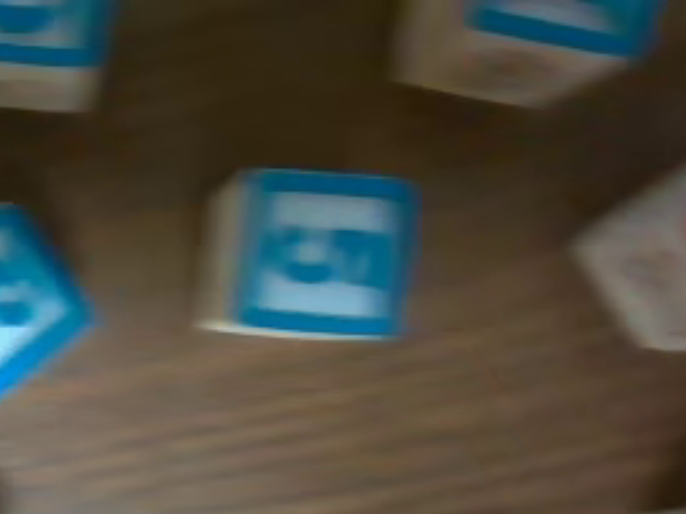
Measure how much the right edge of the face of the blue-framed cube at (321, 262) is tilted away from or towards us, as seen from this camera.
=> Away by 19 deg
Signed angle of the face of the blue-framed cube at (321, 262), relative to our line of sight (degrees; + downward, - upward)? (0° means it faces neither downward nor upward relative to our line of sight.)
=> -7
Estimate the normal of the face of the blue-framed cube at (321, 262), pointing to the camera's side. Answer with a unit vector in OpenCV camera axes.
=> [0.34, -0.11, -0.93]
